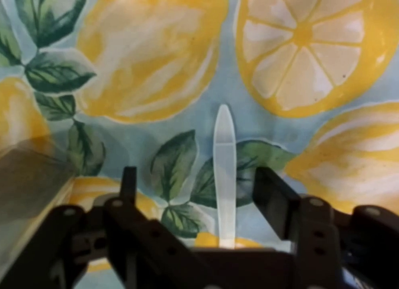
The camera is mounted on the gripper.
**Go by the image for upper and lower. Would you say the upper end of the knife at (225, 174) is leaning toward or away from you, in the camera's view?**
Toward.

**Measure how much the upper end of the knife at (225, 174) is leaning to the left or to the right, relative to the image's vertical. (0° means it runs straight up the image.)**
2° left.

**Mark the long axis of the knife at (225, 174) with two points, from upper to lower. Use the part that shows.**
(223, 104) and (227, 247)

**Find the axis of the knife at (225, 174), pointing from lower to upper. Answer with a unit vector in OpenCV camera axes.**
(-0.05, -0.95, -0.29)

